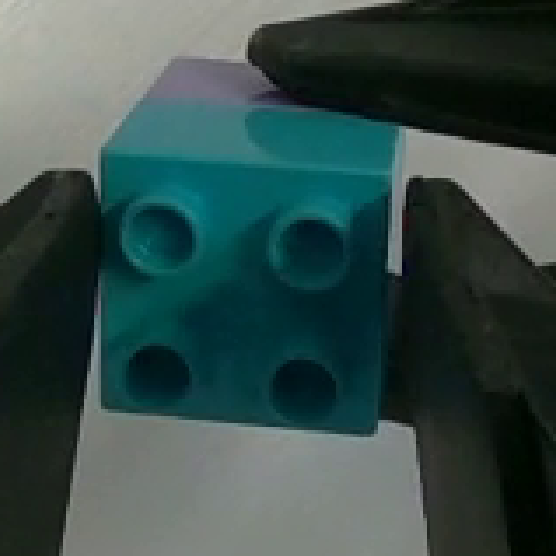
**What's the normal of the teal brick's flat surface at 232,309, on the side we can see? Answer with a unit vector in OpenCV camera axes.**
(-0.05, 0.39, -0.92)

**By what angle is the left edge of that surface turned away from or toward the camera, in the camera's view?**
away from the camera by 5°

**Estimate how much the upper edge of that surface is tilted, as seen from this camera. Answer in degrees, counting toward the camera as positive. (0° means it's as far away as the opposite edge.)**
24

